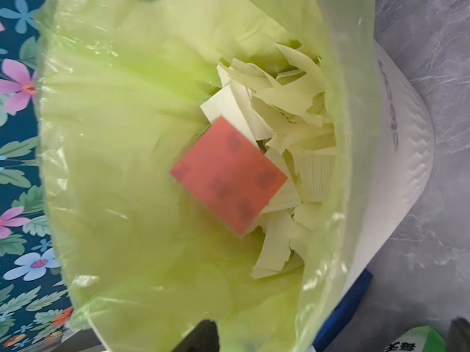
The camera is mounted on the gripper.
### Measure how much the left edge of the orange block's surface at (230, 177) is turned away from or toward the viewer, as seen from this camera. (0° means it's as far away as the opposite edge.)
7 deg away.

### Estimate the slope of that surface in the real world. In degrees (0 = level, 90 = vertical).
40 deg.

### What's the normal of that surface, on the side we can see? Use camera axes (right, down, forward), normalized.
x=-0.11, y=-0.05, z=-0.99

